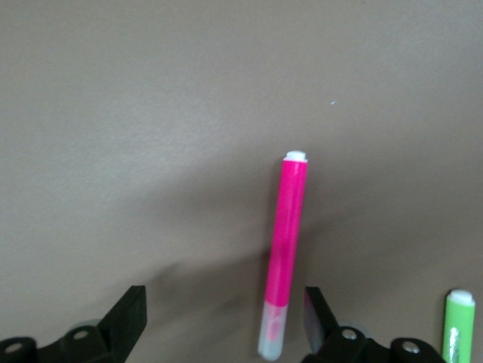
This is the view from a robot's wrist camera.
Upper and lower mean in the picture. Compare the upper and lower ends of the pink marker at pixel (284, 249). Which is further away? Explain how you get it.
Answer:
Ends: upper (297, 151); lower (268, 360)
Axis, lower to upper (right, down, forward): (0.12, -0.99, -0.08)
Result: Lower
